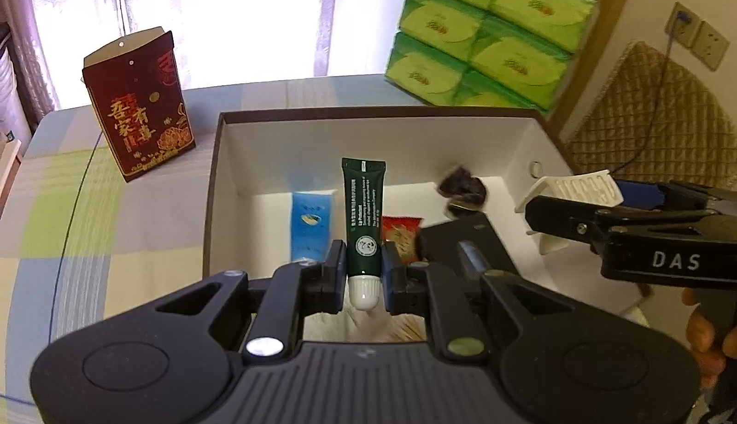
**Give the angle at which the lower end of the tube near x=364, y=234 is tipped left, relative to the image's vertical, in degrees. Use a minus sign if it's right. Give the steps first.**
Ends: lower x=364, y=310; upper x=365, y=158
Result: 0

